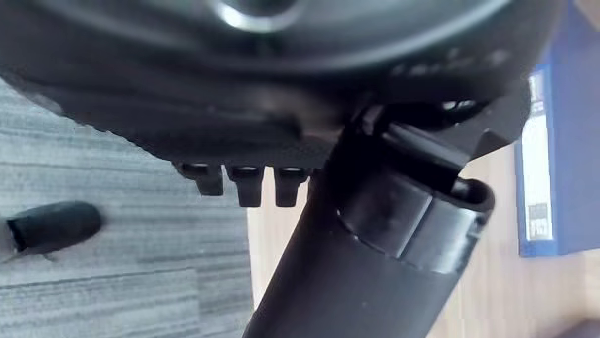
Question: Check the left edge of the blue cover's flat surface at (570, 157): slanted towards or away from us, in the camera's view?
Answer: towards

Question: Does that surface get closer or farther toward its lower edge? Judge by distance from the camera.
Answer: closer

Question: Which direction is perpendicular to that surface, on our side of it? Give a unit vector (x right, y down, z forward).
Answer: (0.51, -0.24, -0.83)

